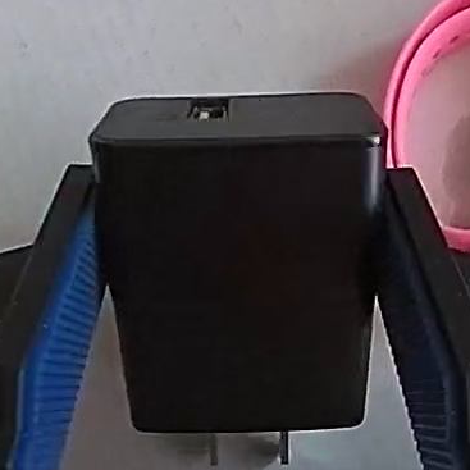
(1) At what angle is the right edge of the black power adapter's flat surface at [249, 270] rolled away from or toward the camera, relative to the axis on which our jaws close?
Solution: 1° toward the camera
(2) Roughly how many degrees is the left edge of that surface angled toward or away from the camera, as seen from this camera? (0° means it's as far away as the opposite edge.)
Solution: 0°
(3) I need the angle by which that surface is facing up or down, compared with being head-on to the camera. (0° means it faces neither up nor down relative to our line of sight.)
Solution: 33° down
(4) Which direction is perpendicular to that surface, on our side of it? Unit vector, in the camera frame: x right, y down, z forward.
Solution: (-0.02, 0.51, -0.86)
